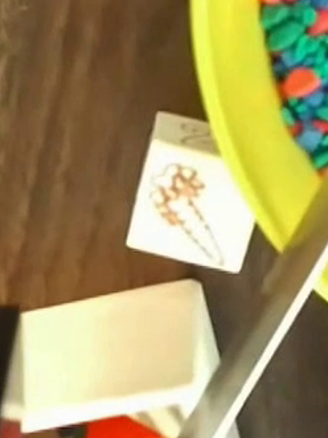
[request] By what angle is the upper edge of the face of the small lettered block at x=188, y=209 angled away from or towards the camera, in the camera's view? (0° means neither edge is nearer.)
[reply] towards the camera by 20°
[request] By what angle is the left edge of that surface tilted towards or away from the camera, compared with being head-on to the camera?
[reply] away from the camera by 2°
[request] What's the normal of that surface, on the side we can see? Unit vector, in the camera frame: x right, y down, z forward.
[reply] [-0.06, 0.35, -0.93]
